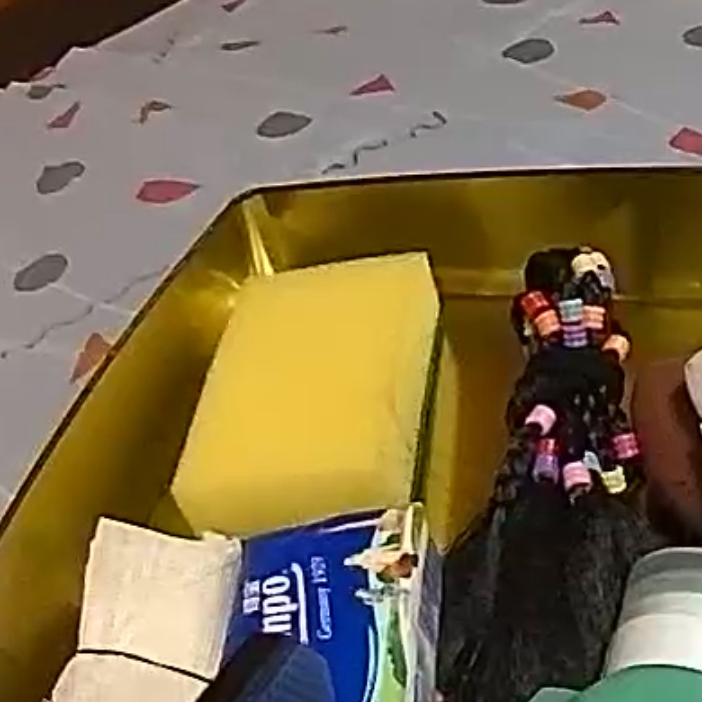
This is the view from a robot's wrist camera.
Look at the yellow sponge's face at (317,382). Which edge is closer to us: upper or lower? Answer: lower
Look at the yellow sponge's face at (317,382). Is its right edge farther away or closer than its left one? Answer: closer
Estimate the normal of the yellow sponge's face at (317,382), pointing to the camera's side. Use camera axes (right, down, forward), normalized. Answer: [-0.27, -0.72, -0.64]
